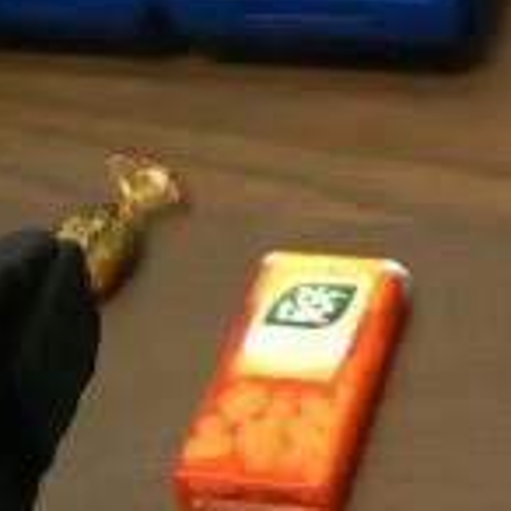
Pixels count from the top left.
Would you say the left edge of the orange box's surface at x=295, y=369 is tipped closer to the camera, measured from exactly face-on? No
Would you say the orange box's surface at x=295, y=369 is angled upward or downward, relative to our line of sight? Up
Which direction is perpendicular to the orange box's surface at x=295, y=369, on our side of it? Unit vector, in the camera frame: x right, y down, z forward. x=-0.18, y=-0.67, z=-0.72
